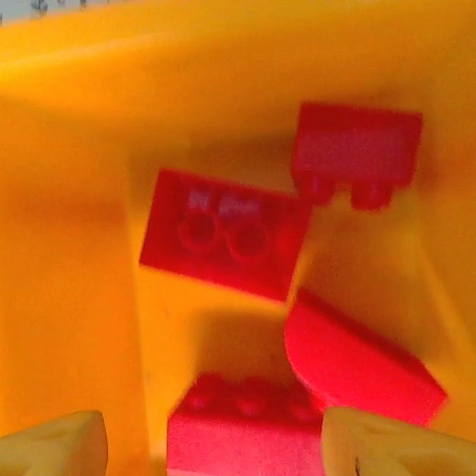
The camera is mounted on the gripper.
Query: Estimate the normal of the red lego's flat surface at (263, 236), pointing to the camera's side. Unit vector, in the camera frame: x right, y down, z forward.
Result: x=-0.26, y=0.05, z=-0.97
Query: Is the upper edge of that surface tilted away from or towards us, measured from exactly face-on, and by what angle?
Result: towards by 3 degrees
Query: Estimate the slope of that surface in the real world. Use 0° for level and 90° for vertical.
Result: 6 degrees
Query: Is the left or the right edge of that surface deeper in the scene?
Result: left
